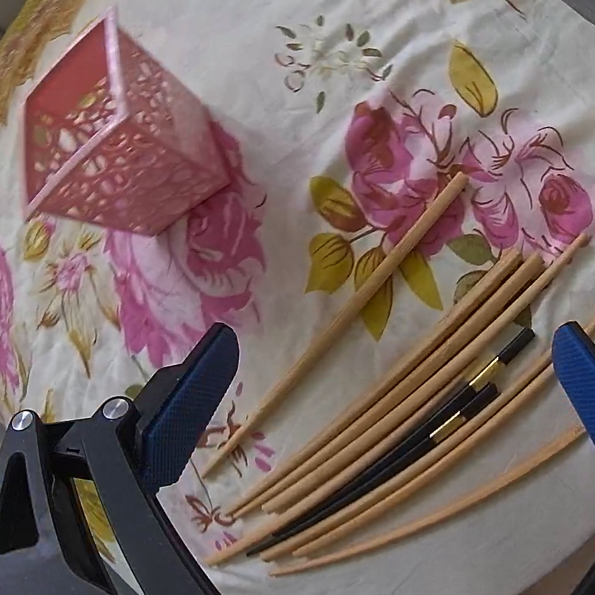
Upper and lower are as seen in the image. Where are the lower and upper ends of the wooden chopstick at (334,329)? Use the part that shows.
(202,476) and (465,175)

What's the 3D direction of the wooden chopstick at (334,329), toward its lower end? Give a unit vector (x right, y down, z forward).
[-0.63, 0.74, 0.24]

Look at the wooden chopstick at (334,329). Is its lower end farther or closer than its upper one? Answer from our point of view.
farther

